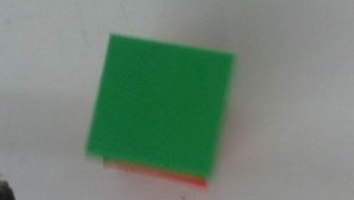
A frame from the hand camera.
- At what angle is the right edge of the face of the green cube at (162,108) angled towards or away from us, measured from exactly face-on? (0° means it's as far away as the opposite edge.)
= 3° towards
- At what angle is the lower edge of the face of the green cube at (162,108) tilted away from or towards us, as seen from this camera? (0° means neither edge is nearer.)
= 5° towards
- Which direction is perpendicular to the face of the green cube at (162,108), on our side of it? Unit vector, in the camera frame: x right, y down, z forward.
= (-0.03, -0.10, -0.99)
